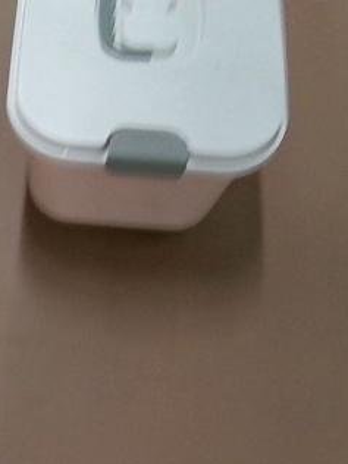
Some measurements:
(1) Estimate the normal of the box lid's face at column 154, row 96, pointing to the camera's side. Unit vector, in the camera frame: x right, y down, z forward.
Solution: (0.24, -0.51, -0.83)
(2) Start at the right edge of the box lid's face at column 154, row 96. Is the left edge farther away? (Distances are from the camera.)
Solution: No.
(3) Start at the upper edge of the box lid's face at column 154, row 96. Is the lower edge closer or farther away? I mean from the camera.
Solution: Closer.
